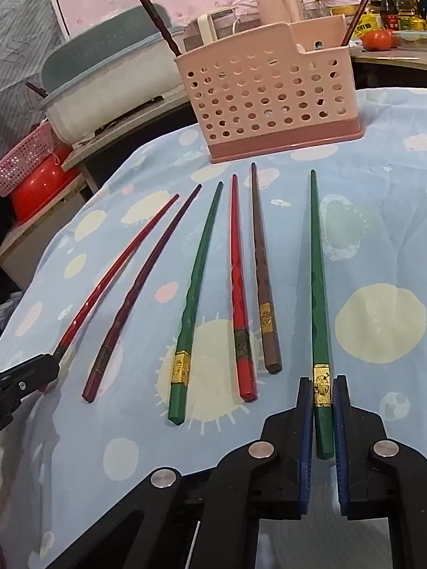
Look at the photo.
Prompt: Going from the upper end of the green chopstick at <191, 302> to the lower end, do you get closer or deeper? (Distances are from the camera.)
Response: closer

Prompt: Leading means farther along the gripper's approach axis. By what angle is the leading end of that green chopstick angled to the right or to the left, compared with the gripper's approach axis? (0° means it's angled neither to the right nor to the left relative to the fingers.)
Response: 9° to the left

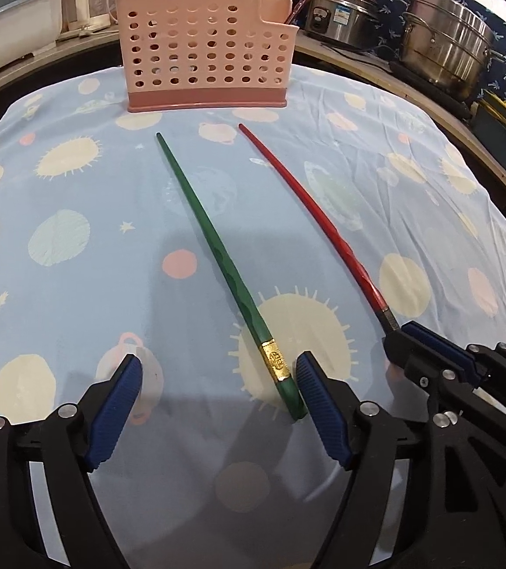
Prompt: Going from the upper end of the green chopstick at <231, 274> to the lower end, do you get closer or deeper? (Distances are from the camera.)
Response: closer

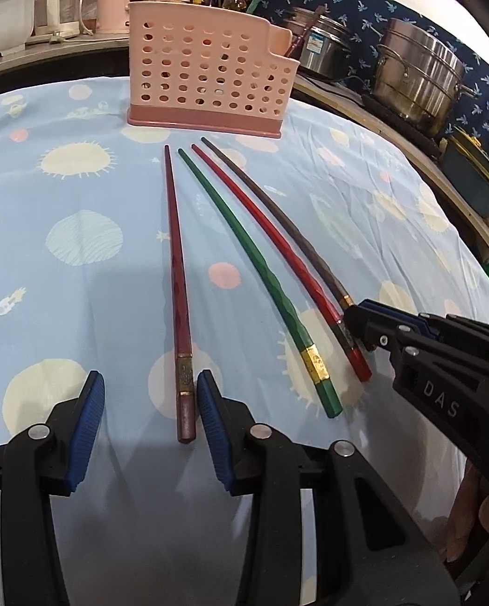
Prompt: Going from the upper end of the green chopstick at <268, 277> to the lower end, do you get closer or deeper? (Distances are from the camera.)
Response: closer

